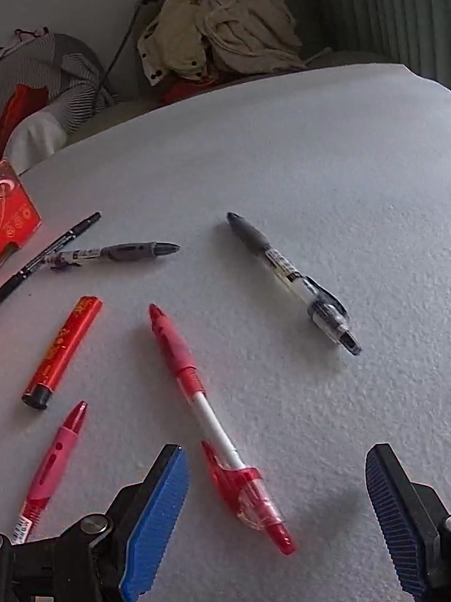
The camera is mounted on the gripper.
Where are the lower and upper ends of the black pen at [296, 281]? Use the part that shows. [363, 351] and [226, 214]
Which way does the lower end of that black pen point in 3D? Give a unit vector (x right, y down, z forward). [0.40, 0.56, -0.73]
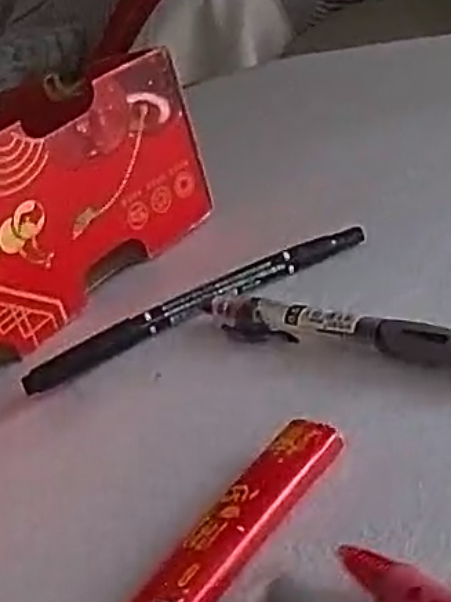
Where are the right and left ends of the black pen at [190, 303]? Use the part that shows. [363, 231] and [23, 388]
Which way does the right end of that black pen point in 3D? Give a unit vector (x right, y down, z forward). [0.91, -0.39, 0.14]
